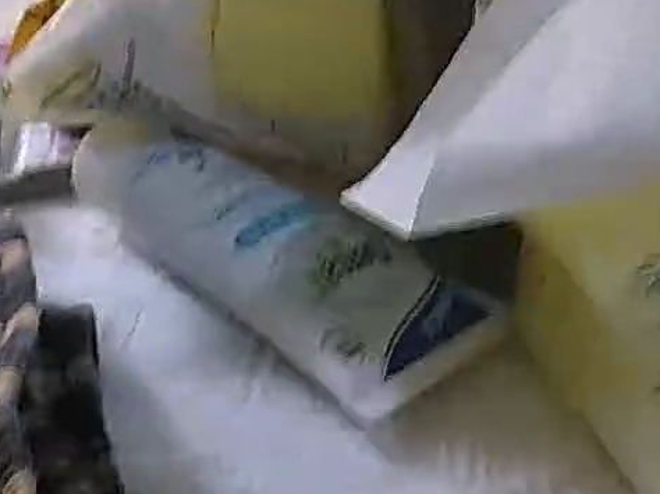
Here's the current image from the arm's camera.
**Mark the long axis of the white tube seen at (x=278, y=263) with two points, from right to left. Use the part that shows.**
(x=465, y=393) and (x=80, y=150)

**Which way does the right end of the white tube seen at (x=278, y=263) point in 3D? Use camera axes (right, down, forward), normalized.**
(0.77, 0.46, -0.45)

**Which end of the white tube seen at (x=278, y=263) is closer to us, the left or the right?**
Right.

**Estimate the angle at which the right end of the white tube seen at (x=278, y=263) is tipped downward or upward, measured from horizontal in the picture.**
32 degrees down.

